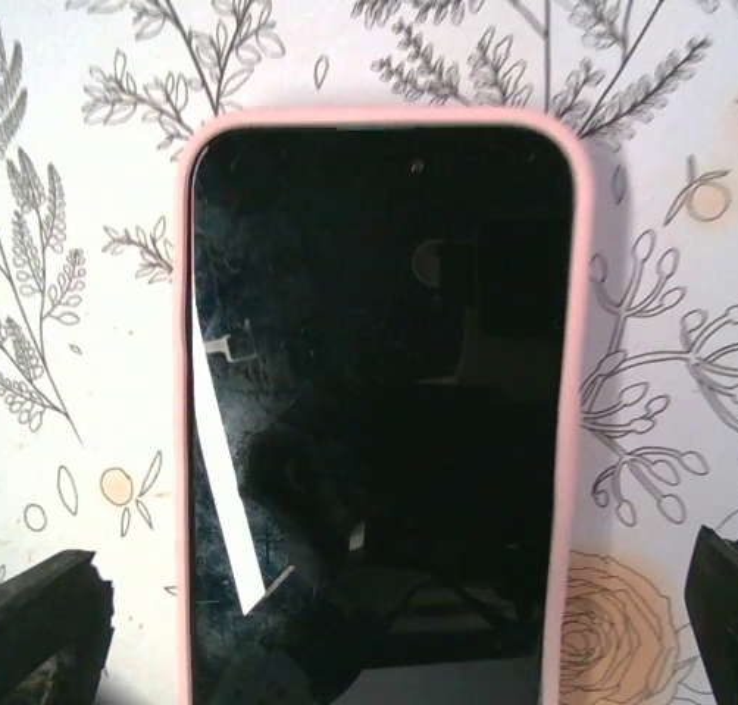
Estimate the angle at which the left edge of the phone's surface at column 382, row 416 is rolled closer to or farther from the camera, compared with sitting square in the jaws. 6 degrees farther from the camera
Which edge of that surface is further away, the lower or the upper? the lower edge
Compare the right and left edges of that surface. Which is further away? the left edge
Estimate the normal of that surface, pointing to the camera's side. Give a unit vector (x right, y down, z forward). x=-0.18, y=0.14, z=-0.97
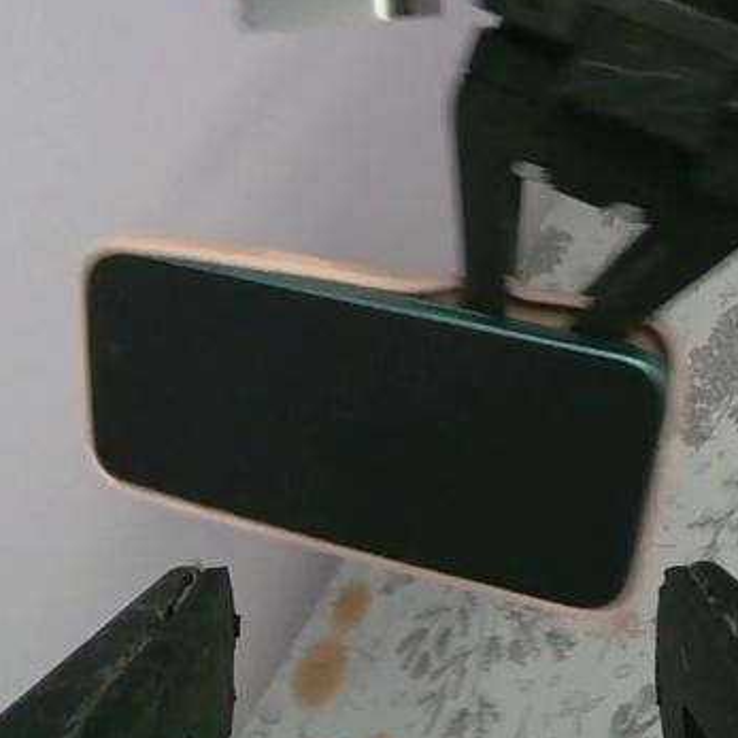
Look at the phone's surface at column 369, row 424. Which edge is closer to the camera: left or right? the right edge
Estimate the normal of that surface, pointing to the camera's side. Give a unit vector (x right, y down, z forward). x=-0.33, y=0.40, z=-0.86
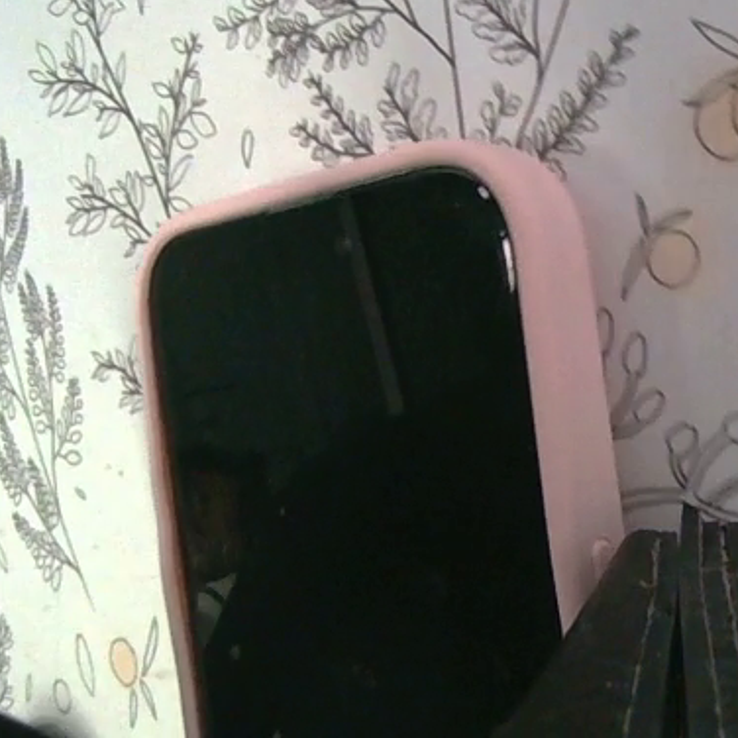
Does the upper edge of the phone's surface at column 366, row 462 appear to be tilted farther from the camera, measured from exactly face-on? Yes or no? no
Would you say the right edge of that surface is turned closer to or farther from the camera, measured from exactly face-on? closer to the camera
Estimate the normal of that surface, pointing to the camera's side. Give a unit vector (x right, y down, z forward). x=-0.72, y=0.14, z=-0.68
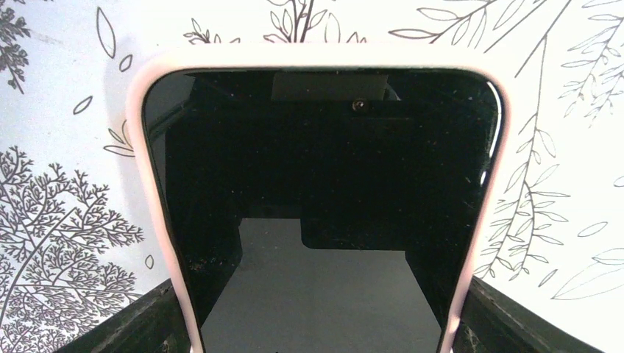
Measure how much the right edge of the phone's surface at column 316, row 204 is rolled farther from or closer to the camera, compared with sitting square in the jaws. 1 degree closer to the camera
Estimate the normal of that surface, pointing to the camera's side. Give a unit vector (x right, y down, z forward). x=-0.03, y=0.43, z=-0.90
